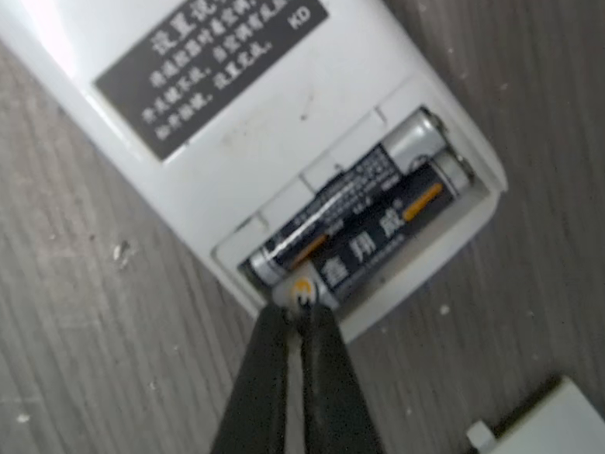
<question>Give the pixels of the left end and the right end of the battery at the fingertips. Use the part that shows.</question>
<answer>(253,280) and (436,119)</answer>
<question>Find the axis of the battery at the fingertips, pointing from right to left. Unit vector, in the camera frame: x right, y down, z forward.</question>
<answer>[-0.79, 0.60, 0.13]</answer>
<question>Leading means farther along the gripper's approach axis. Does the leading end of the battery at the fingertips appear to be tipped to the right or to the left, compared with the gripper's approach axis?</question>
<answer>to the right</answer>
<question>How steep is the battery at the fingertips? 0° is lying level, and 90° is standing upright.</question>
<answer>5 degrees</answer>
